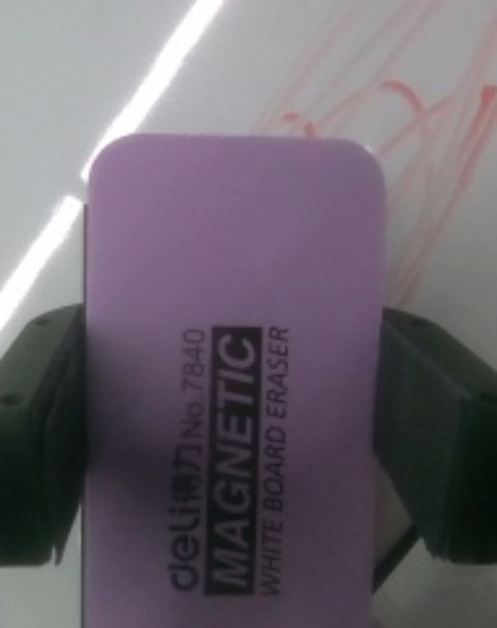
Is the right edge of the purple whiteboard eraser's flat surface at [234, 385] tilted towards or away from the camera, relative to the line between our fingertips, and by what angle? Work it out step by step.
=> Normal (right, down, forward): [0.12, 0.01, -0.99]
Line between the fingertips: [0.99, 0.01, 0.13]
Result: 0°
